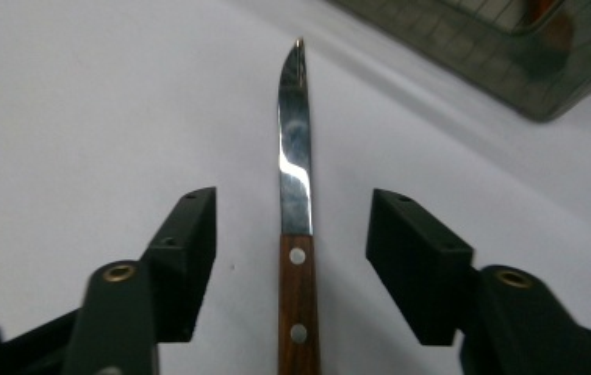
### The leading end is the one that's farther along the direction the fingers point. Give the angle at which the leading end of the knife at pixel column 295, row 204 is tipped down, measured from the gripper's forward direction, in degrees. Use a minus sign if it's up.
-49

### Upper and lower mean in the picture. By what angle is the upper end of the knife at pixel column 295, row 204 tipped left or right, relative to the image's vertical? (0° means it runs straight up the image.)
Left by 1°.

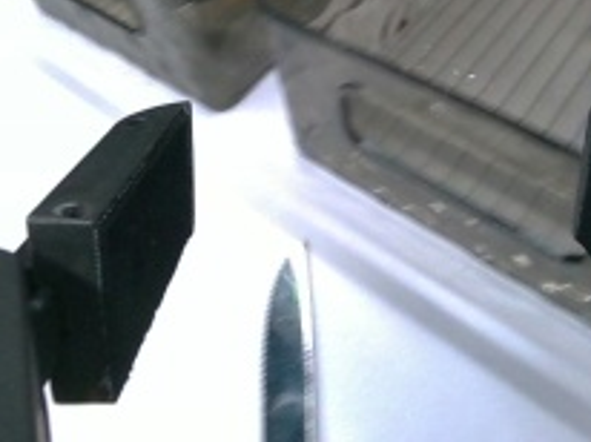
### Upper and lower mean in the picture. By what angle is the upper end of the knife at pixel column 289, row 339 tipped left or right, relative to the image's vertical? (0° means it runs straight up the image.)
Right by 2°.

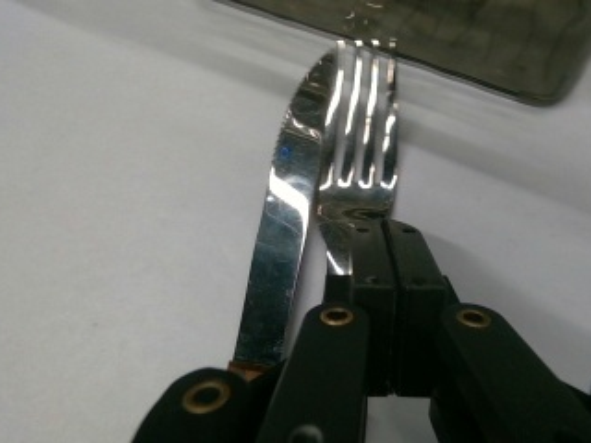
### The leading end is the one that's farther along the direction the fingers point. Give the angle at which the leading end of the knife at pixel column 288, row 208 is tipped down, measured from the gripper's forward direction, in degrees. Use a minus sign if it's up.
-53

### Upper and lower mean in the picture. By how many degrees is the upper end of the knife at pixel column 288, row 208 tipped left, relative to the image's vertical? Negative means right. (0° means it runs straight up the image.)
-13

